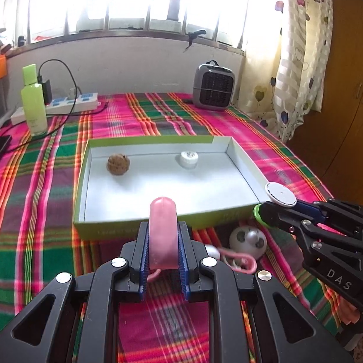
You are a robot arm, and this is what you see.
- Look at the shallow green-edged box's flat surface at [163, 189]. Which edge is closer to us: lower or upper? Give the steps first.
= Normal (right, down, forward): (0.18, -0.70, -0.69)
Result: Lower
